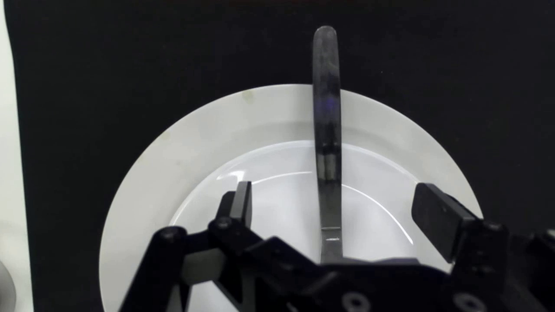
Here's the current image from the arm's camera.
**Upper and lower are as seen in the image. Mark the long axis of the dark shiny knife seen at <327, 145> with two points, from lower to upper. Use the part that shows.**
<331, 263> and <323, 26>

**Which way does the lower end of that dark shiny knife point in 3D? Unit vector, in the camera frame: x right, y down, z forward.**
[0.07, 0.96, 0.26]

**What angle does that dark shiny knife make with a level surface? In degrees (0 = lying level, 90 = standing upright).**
4°.

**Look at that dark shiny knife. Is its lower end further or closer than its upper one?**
Further.

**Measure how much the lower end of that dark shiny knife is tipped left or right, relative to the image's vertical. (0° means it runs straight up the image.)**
Right by 2°.

